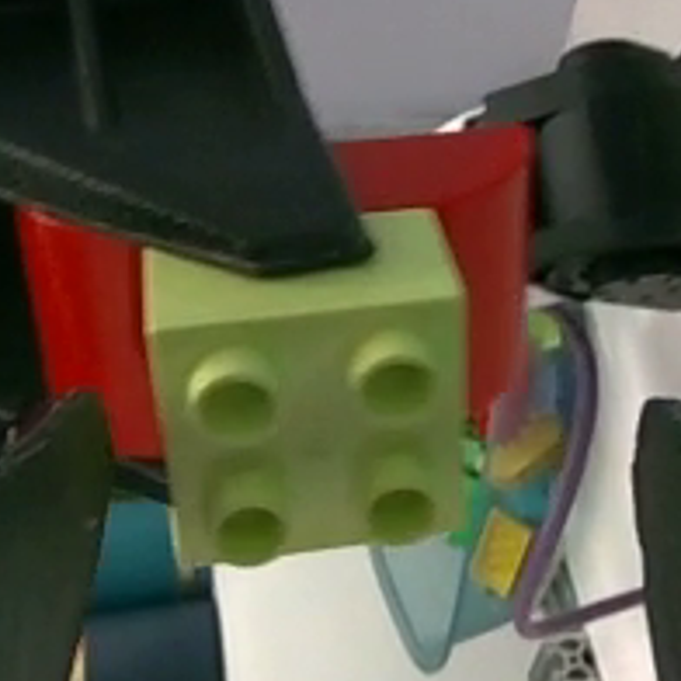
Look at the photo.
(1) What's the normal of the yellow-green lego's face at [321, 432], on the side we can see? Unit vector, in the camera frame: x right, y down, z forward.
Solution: x=0.08, y=0.53, z=-0.84
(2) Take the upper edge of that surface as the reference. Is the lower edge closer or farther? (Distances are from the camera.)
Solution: farther
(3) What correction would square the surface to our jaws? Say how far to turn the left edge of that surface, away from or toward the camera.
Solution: turn it away from the camera by 8 deg
